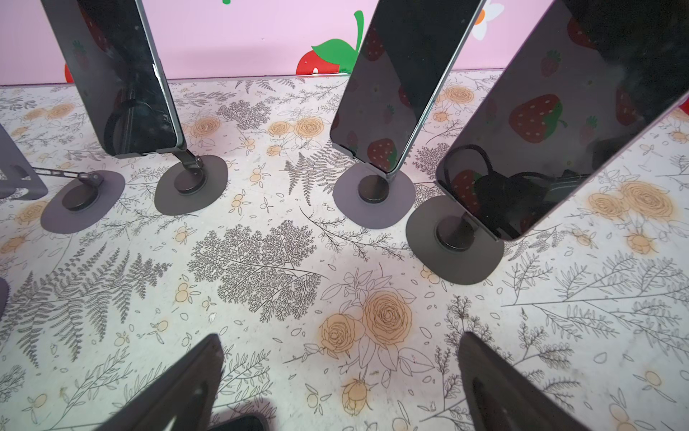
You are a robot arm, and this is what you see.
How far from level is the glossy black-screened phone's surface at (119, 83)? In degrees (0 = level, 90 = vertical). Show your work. Normal (right, down, forward): x=0.07, y=0.37, z=-0.93
Up: x=-0.05, y=-0.54, z=-0.84
Result: 55 degrees
